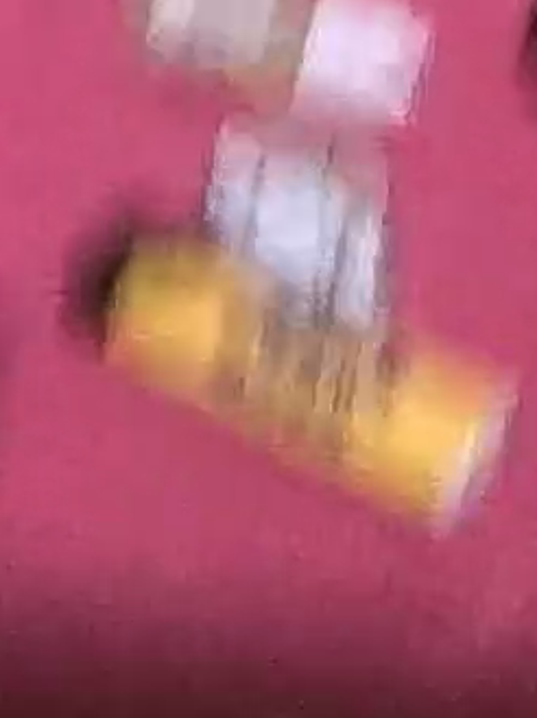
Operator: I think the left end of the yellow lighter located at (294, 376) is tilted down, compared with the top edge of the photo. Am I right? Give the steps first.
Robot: Ends: left (105, 264); right (491, 473)
Result: No.
